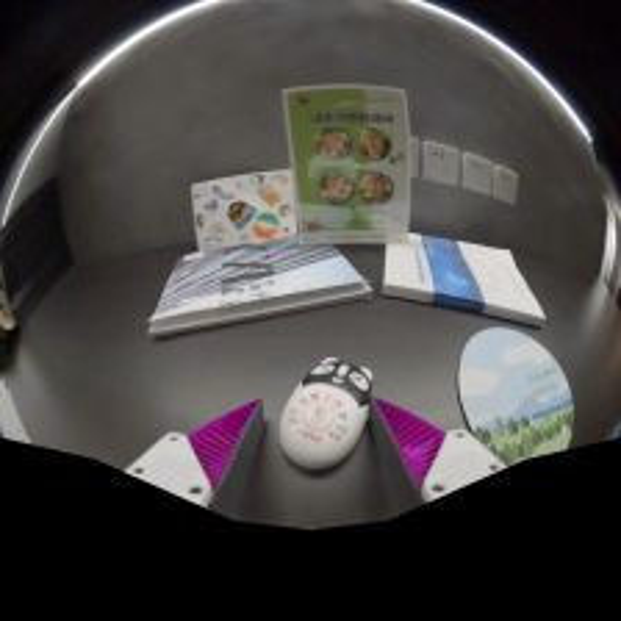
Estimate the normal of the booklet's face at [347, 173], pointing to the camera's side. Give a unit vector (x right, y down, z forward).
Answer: [-0.07, 0.61, -0.79]
